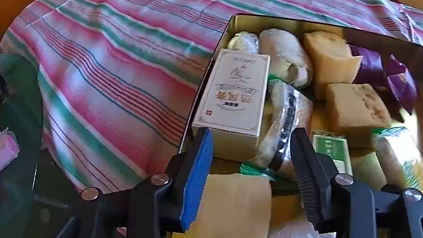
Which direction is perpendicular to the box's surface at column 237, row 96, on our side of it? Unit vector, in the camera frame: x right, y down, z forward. x=-0.04, y=-0.55, z=-0.83
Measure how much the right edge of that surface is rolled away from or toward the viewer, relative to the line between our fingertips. 4 deg away
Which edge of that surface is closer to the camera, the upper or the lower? lower
